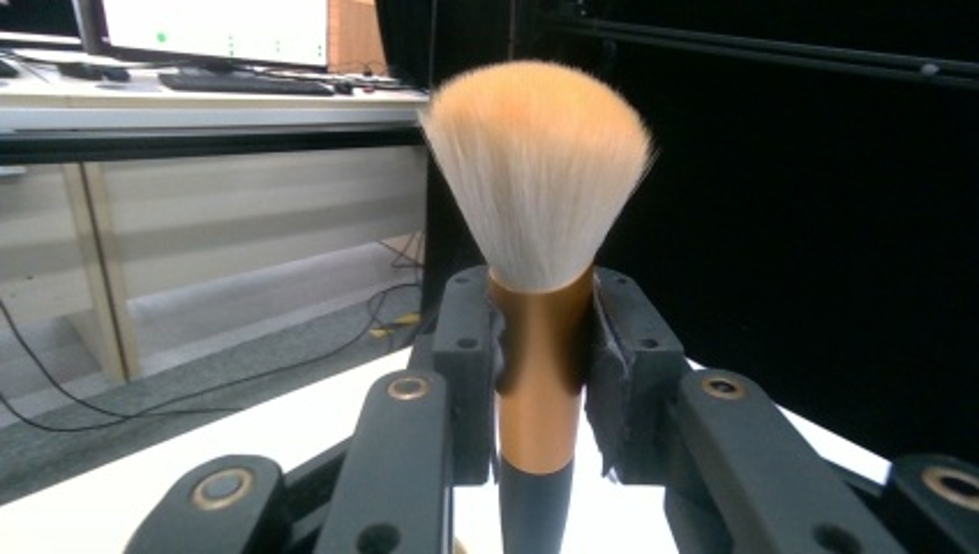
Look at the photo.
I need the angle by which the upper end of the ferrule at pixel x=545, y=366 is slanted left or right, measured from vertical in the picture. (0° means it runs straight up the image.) right by 6°
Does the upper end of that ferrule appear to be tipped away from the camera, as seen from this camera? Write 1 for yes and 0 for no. 0
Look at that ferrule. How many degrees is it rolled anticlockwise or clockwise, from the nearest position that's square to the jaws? clockwise by 3°
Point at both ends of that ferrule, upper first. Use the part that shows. x=556, y=265 and x=533, y=473
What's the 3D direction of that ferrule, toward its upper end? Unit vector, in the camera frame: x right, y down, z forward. x=0.05, y=-0.92, z=-0.39
